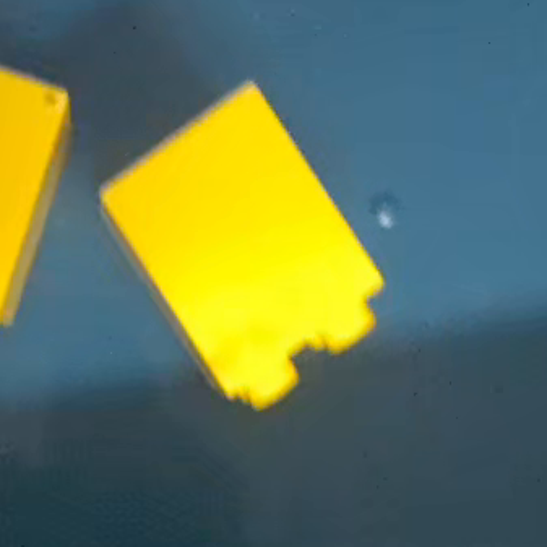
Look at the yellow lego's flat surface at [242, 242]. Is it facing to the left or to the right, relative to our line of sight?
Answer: Right.
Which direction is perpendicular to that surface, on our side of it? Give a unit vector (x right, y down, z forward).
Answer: [0.17, -0.06, -0.98]
